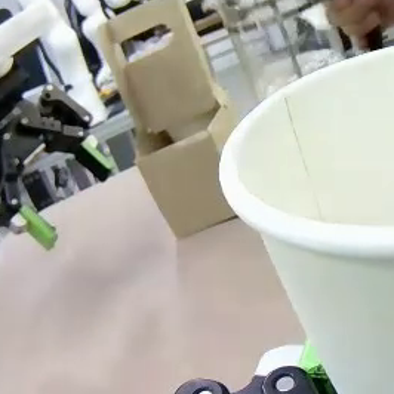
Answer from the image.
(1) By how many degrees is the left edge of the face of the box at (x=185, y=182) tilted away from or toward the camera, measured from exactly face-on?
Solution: 7 degrees away from the camera.
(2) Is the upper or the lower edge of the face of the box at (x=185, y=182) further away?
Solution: The lower edge.
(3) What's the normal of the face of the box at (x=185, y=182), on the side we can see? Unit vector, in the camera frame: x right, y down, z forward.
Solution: [-0.09, 0.41, -0.91]
